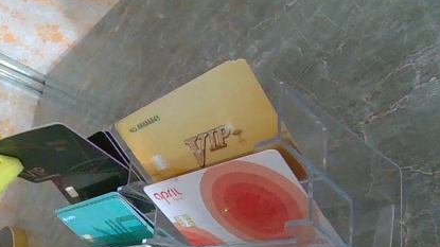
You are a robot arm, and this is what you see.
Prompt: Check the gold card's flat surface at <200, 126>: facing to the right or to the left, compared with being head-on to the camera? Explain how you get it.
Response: Normal (right, down, forward): x=-0.49, y=0.47, z=-0.74
Result: left

